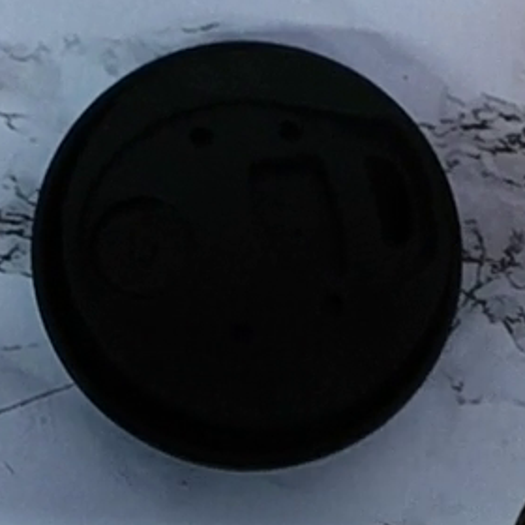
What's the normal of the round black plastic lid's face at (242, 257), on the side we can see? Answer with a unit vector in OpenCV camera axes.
x=0.04, y=-0.12, z=-0.99

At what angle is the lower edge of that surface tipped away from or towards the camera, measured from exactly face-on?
7° towards the camera

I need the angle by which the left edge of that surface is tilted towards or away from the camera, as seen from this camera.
1° towards the camera

